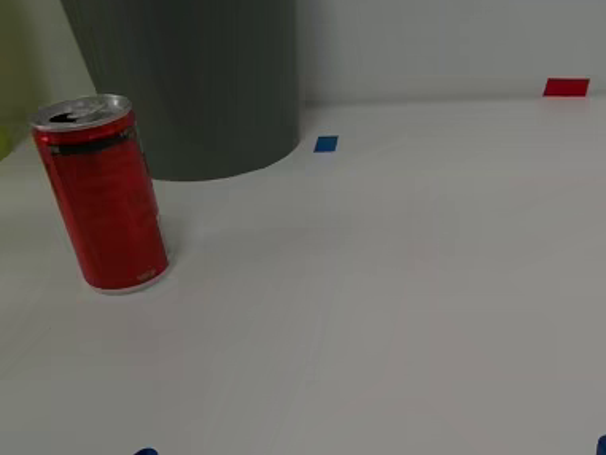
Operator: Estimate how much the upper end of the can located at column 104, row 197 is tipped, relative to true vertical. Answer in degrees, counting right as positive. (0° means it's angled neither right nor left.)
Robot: 0
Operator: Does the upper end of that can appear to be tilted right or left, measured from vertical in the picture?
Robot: Left
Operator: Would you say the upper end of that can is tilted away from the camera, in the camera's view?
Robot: No
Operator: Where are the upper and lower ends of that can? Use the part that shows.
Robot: column 74, row 98 and column 132, row 290
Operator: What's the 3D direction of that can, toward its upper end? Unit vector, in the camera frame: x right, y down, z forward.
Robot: x=-0.08, y=-0.86, z=-0.50
